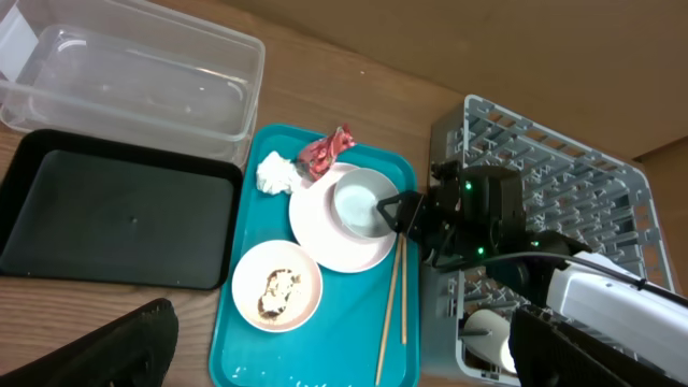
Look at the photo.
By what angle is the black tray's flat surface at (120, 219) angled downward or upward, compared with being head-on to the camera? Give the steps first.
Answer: Normal (right, down, forward): x=0.34, y=-0.36, z=-0.87
Result: 18 deg up
